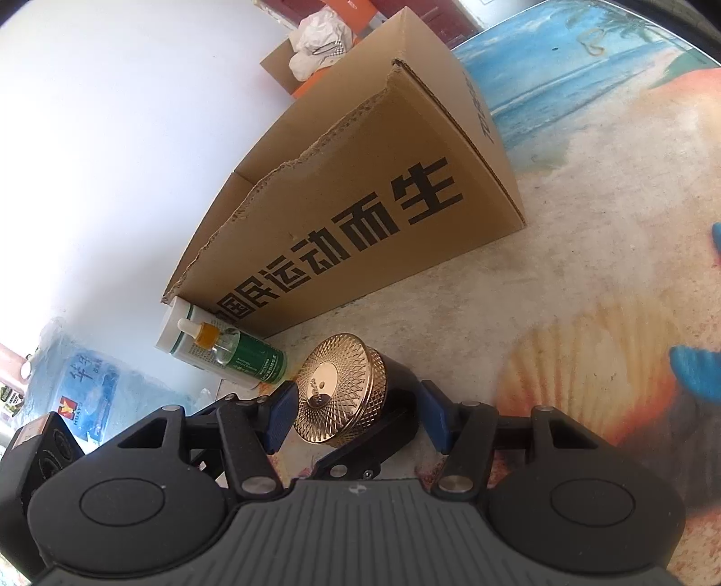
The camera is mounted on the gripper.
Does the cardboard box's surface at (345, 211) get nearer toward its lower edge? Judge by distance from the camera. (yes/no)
no

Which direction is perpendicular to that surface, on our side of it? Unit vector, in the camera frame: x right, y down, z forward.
[-0.09, 0.85, -0.52]

